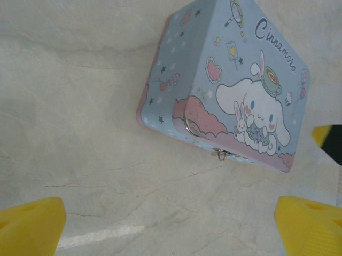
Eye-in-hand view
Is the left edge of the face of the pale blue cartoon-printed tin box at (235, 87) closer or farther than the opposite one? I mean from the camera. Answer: closer
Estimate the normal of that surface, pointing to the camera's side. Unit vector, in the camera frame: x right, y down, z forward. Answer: x=0.59, y=0.06, z=-0.80
